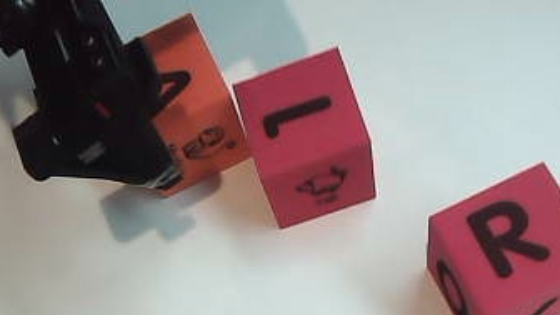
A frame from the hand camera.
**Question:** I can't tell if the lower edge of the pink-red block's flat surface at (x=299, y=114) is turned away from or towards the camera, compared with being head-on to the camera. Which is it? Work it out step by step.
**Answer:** Normal (right, down, forward): [-0.18, -0.52, -0.84]
Result: towards

